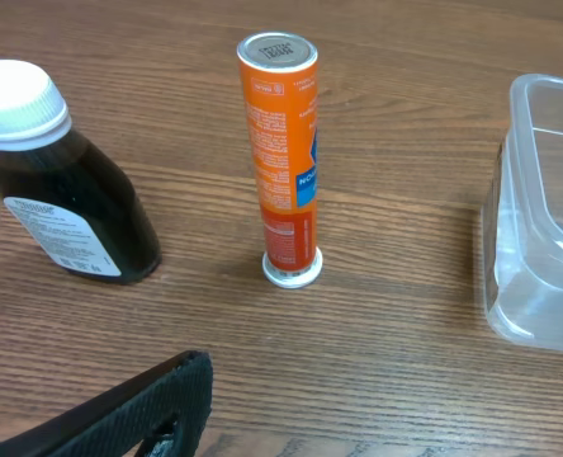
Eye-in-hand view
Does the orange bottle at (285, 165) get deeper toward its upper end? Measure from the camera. No
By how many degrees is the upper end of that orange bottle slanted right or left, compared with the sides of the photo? Left by 5°
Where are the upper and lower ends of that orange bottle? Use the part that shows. (275, 32) and (295, 287)
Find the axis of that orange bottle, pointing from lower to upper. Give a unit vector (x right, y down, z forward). (-0.06, -0.61, -0.79)
